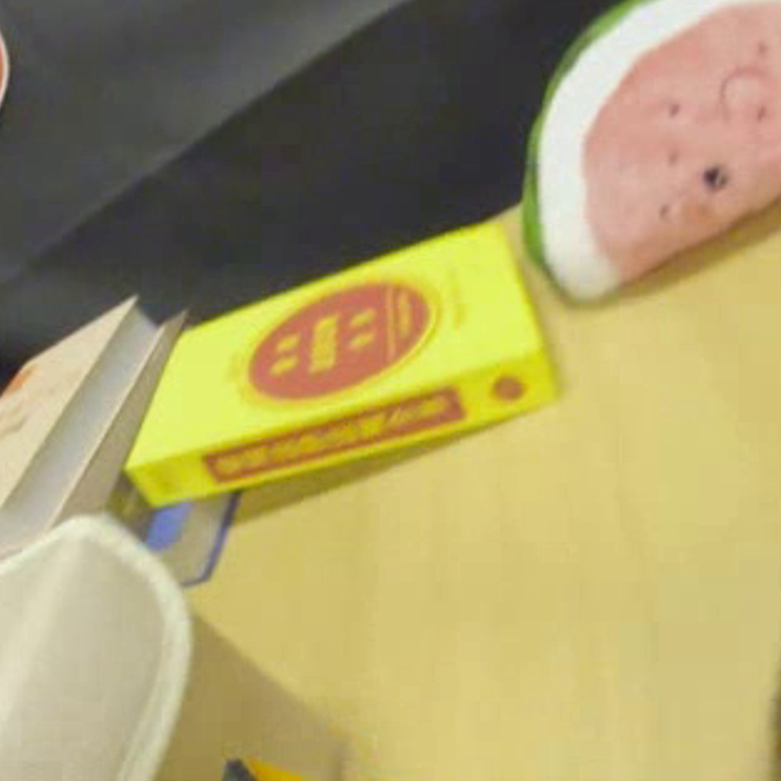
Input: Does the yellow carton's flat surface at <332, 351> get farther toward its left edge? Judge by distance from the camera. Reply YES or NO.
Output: YES
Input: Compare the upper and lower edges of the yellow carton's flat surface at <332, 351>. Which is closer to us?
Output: lower
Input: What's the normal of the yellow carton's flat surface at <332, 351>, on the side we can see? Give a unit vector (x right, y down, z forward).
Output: (-0.35, -0.74, -0.58)
